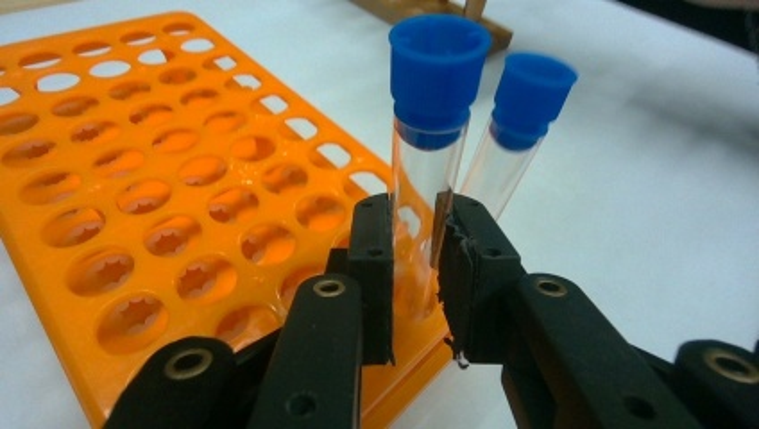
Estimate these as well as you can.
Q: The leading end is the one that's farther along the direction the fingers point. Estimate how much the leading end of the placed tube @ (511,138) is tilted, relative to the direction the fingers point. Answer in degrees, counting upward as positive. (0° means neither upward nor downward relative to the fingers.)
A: -57
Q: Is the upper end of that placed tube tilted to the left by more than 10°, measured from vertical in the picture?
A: no
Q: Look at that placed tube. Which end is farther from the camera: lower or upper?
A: lower
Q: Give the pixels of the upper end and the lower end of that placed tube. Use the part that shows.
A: (549,57) and (476,210)
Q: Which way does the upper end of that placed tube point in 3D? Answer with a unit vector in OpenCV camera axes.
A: (0.11, -0.63, -0.77)
